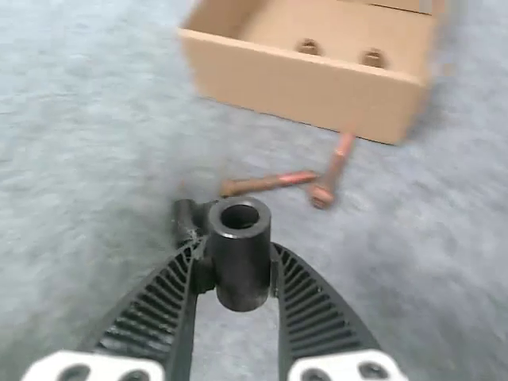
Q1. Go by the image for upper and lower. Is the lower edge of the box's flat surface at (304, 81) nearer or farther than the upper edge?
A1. farther

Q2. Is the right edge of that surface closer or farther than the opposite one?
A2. closer

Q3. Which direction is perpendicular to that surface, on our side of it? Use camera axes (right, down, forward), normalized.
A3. x=-0.41, y=0.80, z=-0.44

